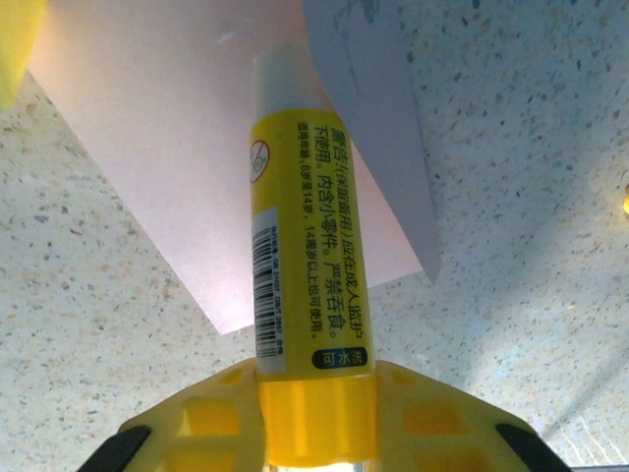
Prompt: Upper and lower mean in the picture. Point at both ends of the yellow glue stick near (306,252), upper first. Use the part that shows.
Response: (294,44) and (319,468)

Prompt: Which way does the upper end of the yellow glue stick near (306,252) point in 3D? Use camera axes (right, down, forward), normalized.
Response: [-0.06, -0.98, 0.20]

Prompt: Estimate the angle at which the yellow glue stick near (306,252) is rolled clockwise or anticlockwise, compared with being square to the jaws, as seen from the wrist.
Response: Anticlockwise by 4 deg.

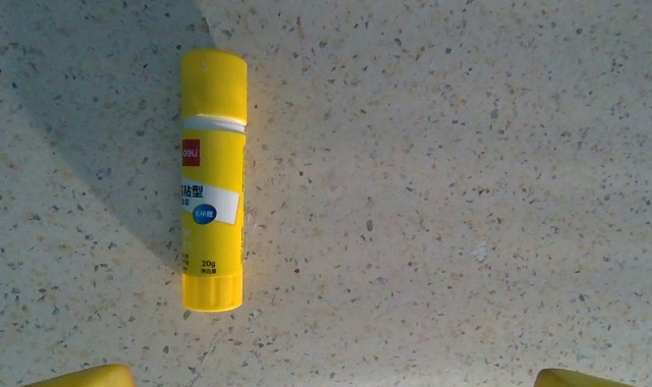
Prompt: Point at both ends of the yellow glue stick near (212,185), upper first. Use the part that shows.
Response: (207,48) and (217,311)

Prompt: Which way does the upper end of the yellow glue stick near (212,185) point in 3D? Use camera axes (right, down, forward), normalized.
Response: [0.00, -1.00, -0.02]

